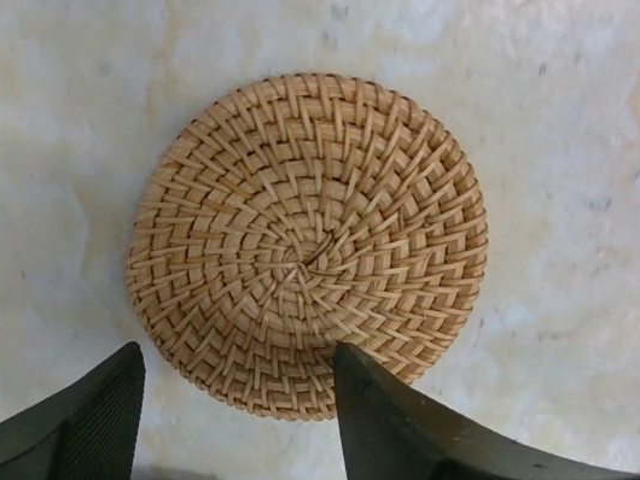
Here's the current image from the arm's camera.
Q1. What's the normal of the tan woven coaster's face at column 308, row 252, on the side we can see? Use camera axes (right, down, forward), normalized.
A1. (0.08, 0.16, -0.98)

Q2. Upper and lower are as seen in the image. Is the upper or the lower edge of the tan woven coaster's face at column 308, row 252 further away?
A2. Lower.

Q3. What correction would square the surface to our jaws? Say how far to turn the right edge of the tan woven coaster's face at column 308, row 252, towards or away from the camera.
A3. Turn it 4° away from the camera.

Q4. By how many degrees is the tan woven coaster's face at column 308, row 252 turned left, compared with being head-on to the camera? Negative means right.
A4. -4

